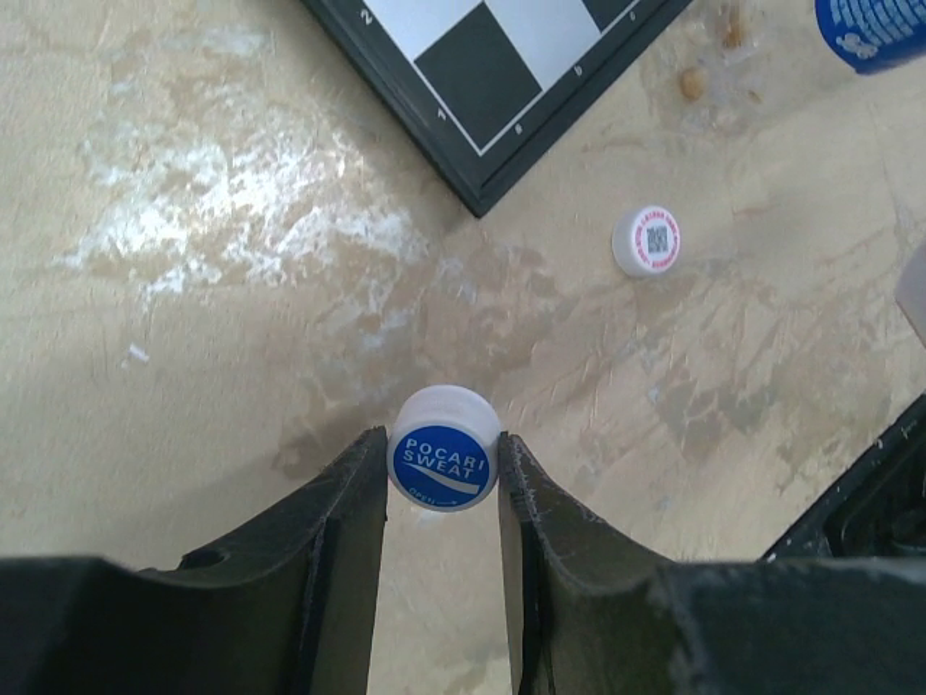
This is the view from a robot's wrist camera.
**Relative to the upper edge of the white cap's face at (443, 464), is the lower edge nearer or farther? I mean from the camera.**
farther

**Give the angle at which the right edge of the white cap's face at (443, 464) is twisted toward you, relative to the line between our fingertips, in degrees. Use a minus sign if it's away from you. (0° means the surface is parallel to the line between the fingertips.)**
4

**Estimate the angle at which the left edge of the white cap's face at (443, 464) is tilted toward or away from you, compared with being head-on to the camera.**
away from me by 7°

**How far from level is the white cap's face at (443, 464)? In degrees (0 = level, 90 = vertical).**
33°

